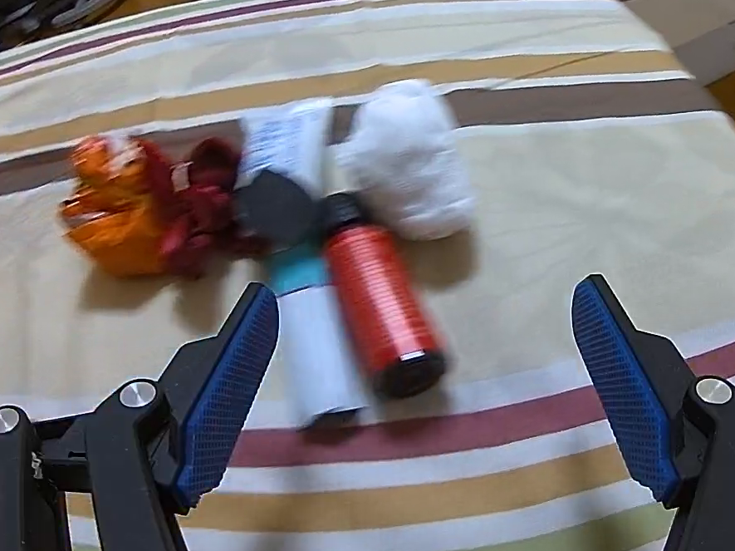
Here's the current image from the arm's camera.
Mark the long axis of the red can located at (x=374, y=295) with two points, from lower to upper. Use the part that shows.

(x=417, y=393) and (x=333, y=194)

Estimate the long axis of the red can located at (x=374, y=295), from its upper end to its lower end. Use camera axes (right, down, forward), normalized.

(0.32, 0.78, -0.54)

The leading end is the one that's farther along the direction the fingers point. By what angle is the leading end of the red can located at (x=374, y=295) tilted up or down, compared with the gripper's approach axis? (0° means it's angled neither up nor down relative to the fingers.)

29 deg up

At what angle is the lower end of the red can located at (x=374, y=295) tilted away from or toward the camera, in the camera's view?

32 deg toward

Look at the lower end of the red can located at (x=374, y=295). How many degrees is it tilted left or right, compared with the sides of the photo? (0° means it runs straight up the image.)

23 deg right

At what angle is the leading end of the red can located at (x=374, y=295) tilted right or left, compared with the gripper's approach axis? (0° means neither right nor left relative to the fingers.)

25 deg left

